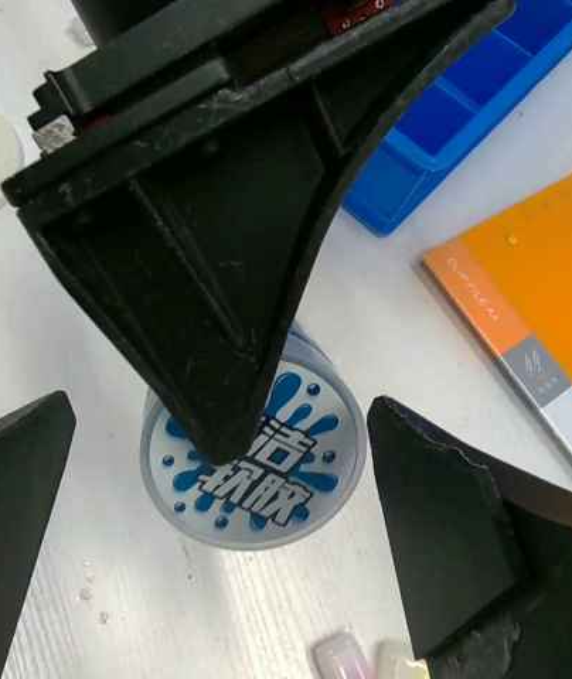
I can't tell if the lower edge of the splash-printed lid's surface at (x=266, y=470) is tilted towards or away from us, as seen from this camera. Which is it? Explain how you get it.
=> Normal (right, down, forward): (0.20, 0.38, -0.90)
Result: away from us
